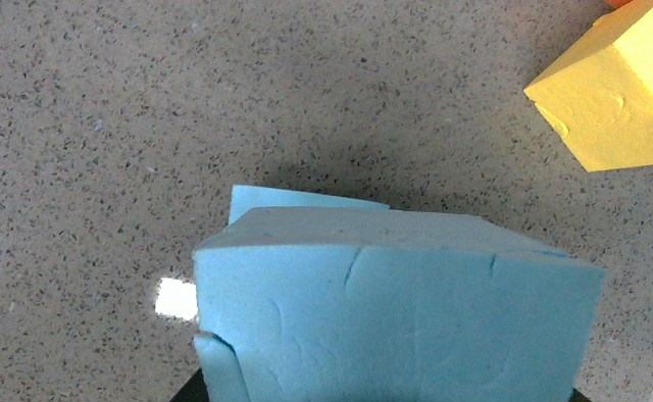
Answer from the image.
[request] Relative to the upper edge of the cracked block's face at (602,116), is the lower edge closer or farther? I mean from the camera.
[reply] farther
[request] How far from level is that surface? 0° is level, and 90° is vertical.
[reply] 84 deg
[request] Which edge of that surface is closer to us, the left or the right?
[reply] right
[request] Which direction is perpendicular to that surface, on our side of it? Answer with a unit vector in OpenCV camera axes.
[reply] (-0.75, 0.66, 0.00)
